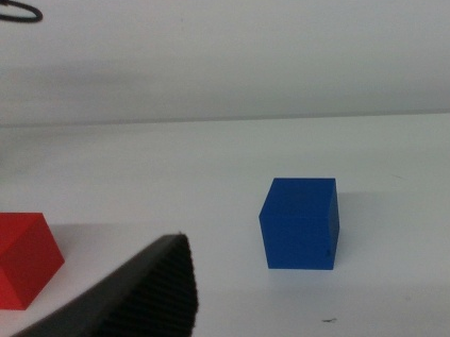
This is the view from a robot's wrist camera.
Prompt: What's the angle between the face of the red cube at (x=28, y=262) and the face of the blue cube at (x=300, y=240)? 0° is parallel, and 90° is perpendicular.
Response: 88°

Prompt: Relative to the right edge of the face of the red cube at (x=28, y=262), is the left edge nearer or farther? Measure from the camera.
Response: nearer

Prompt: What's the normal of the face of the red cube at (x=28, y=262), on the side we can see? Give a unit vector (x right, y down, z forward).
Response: (0.95, 0.00, -0.31)

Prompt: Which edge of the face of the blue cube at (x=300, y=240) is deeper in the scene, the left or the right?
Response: the left edge

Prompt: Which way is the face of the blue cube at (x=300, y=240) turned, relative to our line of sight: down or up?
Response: down

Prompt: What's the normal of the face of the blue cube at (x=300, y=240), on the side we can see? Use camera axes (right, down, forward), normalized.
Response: (-0.30, 0.55, -0.78)

